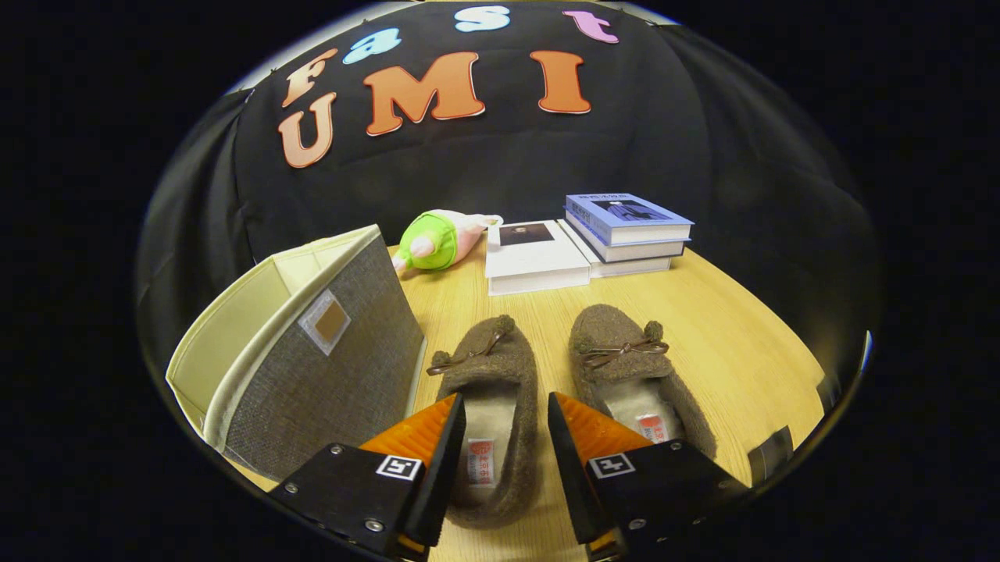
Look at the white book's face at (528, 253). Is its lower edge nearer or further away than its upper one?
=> nearer
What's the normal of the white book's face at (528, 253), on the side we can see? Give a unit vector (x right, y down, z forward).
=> (-0.13, -0.84, -0.53)
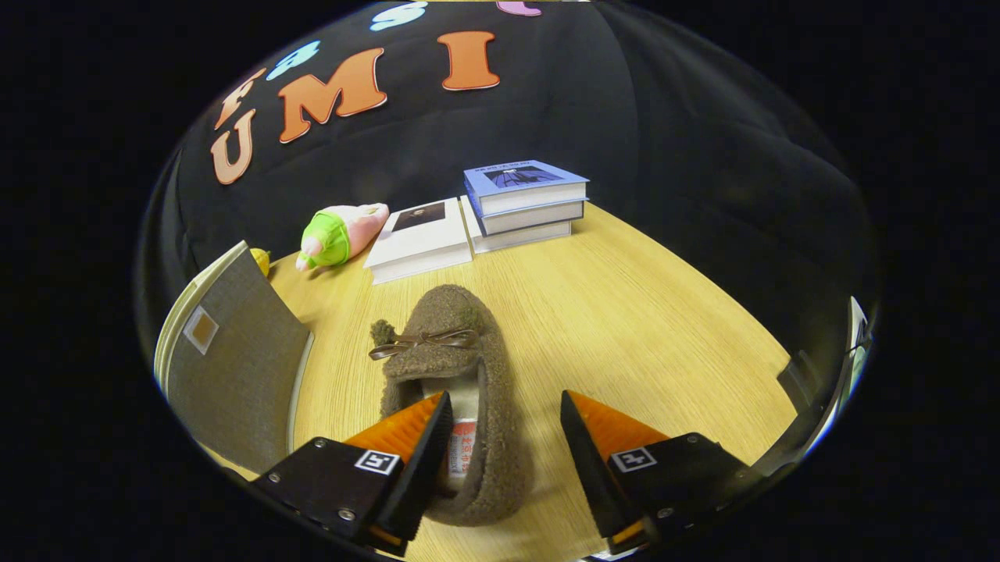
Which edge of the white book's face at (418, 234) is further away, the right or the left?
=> the left edge
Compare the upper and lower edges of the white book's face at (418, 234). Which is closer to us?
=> the lower edge
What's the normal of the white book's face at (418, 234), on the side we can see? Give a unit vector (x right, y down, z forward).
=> (-0.13, -0.77, -0.63)
